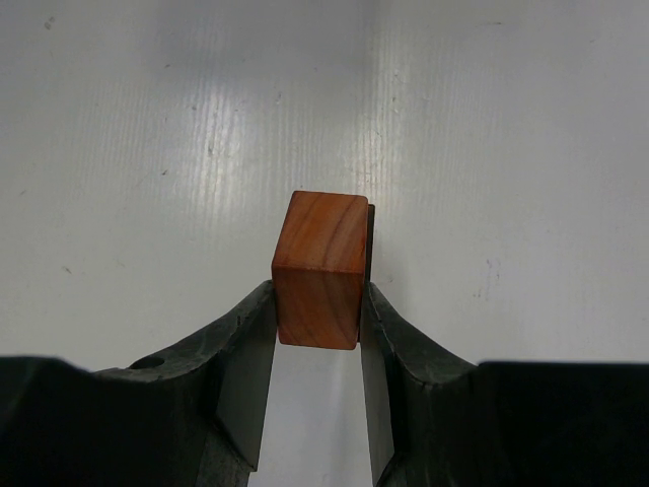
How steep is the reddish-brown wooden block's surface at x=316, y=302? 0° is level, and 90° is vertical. 42°
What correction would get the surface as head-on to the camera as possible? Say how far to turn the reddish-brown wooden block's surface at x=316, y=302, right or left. turn it 8° right
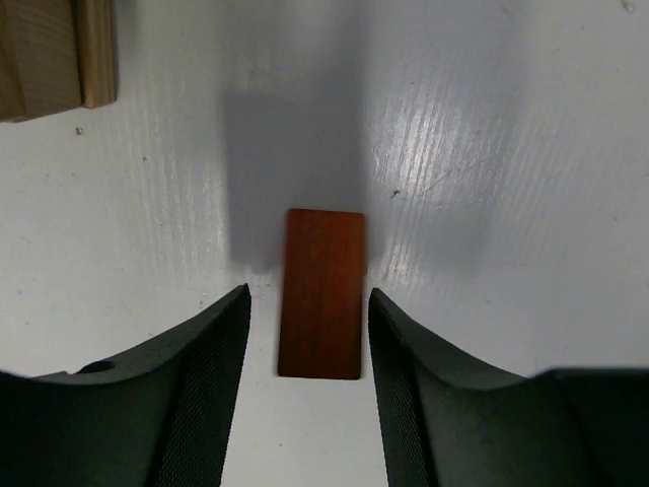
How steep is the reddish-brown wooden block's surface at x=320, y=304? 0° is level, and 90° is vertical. 42°
